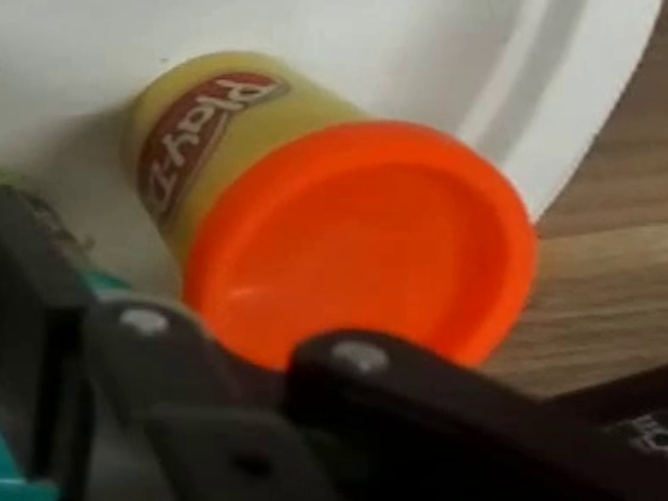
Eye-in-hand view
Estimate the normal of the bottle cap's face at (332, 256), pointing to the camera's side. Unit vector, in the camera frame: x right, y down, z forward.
(0.49, 0.46, -0.74)
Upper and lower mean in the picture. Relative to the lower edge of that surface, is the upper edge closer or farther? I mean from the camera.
closer
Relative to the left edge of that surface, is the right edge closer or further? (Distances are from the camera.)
further
